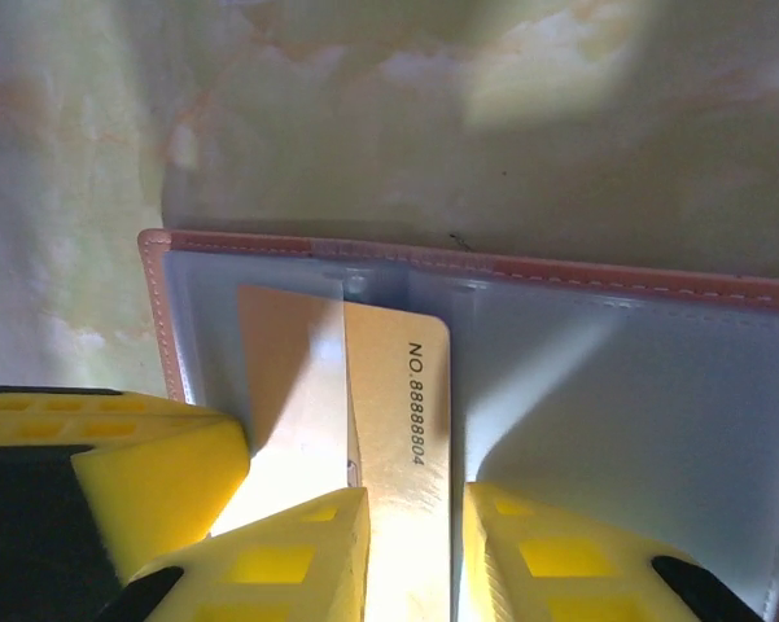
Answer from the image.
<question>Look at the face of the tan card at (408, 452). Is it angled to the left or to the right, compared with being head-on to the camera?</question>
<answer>left</answer>
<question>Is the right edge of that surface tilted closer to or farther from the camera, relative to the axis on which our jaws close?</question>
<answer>closer</answer>
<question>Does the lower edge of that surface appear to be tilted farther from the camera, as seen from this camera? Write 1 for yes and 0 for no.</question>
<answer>1</answer>
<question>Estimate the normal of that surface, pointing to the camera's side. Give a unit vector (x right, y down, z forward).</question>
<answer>[-0.55, 0.28, -0.79]</answer>
